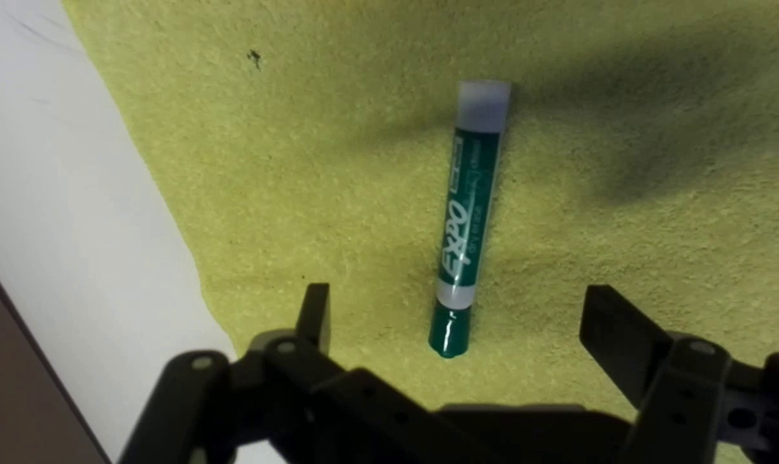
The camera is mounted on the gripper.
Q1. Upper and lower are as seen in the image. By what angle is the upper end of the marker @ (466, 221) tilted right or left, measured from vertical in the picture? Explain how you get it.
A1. Ends: upper (485, 80); lower (447, 357)
Result: 8° right

